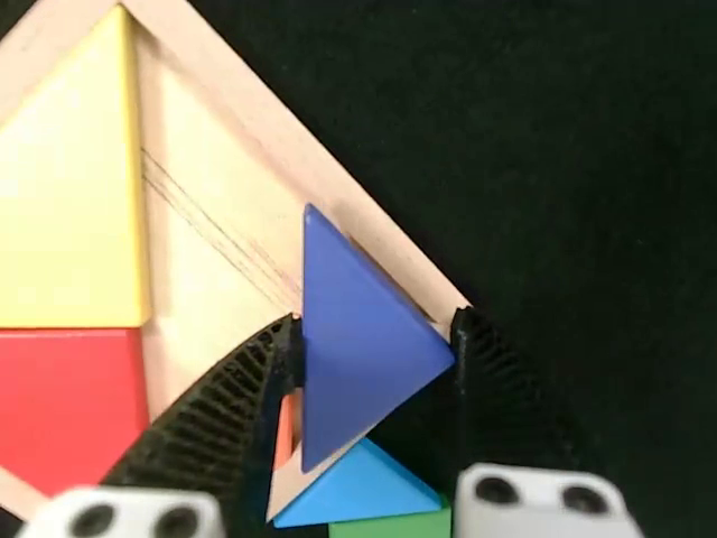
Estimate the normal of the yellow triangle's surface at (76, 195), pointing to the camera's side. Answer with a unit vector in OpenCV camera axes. (0.14, 0.26, -0.96)
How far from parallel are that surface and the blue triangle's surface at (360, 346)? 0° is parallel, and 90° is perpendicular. 12°
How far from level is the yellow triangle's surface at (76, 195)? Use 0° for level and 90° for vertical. 1°
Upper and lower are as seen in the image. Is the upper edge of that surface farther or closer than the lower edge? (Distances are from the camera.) closer
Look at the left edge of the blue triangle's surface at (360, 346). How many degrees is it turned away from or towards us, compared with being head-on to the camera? 4° away from us
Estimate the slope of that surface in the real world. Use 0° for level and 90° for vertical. 12°
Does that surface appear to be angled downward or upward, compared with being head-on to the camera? downward
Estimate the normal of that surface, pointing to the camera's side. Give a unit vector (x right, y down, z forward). (-0.06, 0.24, -0.97)
